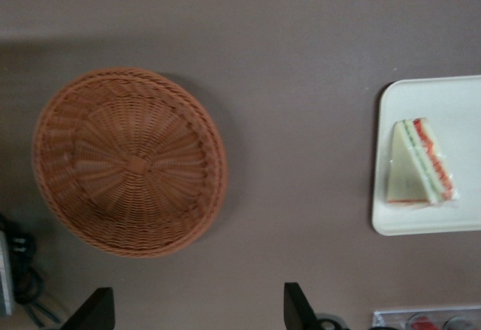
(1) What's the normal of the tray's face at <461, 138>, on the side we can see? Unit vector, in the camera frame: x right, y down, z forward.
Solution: [0.00, 0.21, -0.98]
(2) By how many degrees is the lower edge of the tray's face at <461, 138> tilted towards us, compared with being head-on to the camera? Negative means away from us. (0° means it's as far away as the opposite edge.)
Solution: -11
